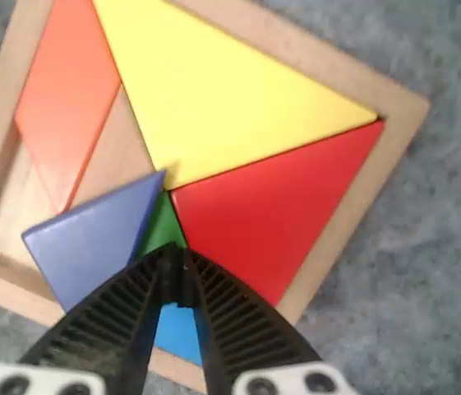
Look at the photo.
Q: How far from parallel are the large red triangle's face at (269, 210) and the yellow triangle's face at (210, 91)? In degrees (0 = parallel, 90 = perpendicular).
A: 1 deg
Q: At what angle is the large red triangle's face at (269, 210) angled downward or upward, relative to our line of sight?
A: downward by 17 deg
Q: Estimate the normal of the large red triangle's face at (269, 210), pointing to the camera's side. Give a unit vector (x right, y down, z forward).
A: (0.04, 0.25, -0.97)
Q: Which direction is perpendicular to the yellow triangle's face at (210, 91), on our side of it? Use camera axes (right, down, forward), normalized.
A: (0.04, 0.24, -0.97)
